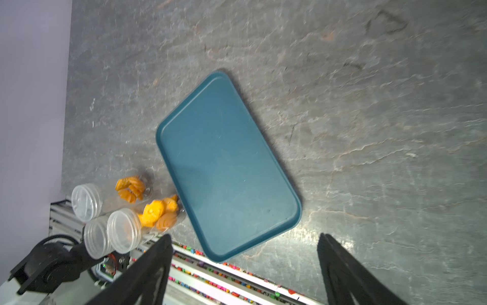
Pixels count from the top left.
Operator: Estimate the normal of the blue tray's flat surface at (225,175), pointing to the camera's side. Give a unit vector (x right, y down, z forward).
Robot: [-0.38, 0.03, -0.92]
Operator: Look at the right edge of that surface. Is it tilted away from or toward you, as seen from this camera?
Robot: toward me
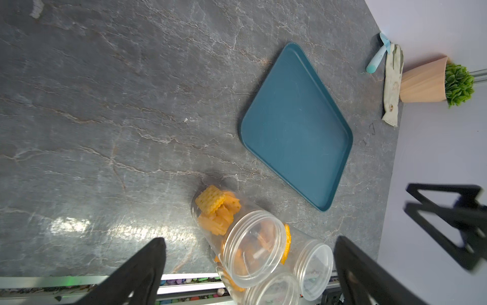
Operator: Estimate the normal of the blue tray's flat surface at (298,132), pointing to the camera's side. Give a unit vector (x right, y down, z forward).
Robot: [0.53, 0.05, -0.85]
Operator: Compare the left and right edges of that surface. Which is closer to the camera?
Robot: the left edge
